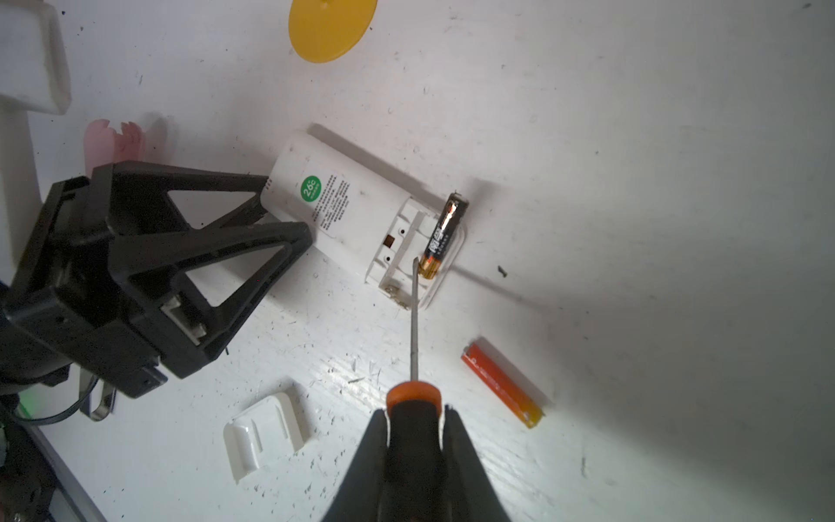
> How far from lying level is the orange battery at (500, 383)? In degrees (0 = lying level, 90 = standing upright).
0°
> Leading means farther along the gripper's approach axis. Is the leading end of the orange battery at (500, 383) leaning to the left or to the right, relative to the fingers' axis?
to the left
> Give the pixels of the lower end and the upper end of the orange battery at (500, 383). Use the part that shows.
(538, 421) and (466, 348)
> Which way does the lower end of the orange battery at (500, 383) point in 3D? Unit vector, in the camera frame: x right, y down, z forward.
[0.71, 0.63, -0.32]
